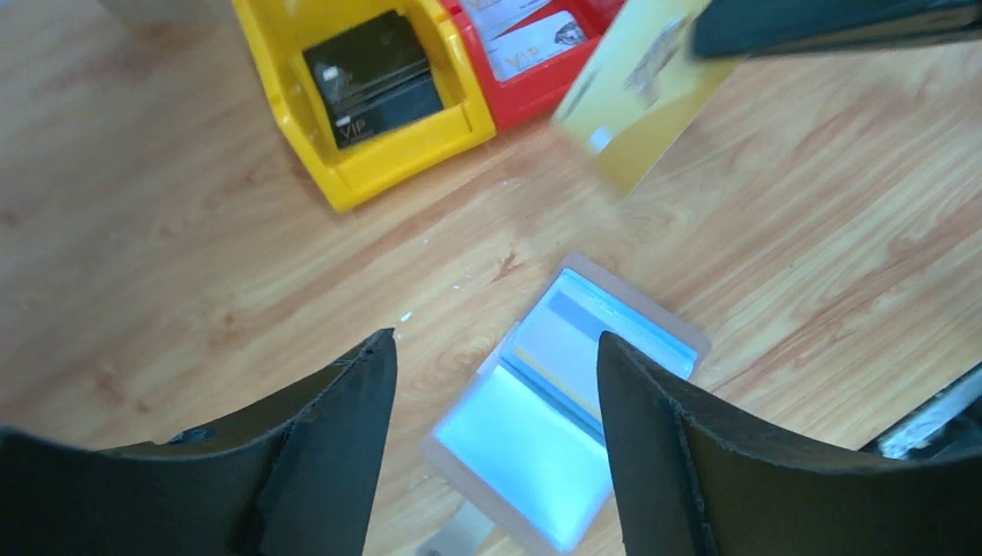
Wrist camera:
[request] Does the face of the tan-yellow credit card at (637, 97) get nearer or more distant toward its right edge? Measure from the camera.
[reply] nearer
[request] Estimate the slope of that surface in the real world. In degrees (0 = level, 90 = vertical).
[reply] 46°
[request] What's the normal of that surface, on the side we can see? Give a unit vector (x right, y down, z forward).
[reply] (-0.63, 0.23, -0.74)
